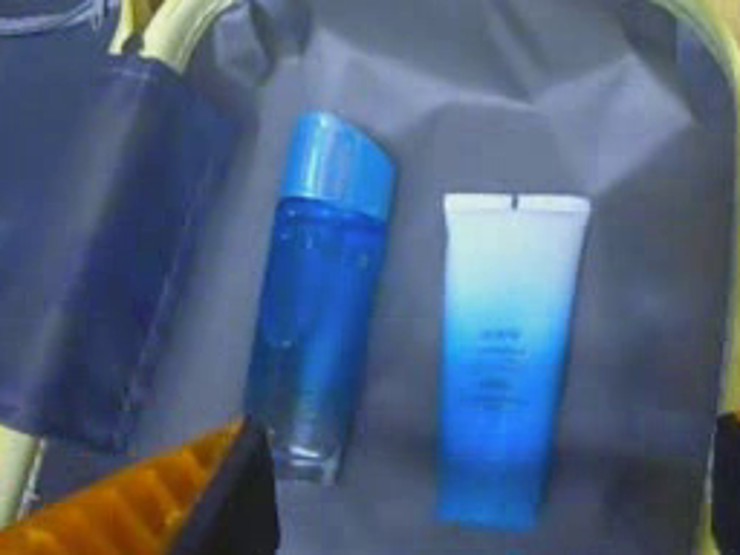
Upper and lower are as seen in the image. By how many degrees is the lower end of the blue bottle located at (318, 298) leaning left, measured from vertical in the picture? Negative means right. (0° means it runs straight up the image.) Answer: 9
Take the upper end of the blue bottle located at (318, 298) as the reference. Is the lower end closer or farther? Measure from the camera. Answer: Closer
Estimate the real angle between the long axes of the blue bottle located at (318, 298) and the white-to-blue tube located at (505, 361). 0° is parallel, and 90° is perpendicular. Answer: 4 degrees
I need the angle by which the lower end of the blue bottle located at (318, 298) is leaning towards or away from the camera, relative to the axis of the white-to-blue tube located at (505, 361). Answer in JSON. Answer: {"direction": "away", "degrees": 4}
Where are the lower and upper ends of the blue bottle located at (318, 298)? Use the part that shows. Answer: (292, 478) and (348, 118)
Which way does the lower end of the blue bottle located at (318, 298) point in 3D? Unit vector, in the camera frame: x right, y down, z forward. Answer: (-0.12, 0.97, -0.22)
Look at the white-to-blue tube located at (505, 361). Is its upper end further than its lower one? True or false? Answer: True
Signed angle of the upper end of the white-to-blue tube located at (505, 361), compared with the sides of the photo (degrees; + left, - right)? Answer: -7
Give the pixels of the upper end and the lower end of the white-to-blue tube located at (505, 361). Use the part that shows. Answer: (525, 191) and (483, 529)
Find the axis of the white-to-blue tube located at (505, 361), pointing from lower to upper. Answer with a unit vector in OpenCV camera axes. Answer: (0.16, -0.94, 0.29)
